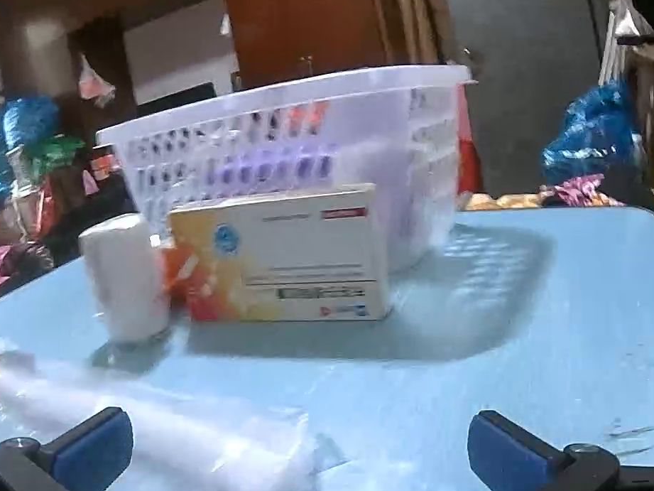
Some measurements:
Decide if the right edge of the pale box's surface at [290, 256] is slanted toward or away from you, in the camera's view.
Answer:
Toward me
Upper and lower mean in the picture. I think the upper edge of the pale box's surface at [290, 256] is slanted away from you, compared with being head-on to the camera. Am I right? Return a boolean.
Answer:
False
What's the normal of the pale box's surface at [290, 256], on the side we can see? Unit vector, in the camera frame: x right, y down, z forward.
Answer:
(-0.33, 0.27, -0.90)
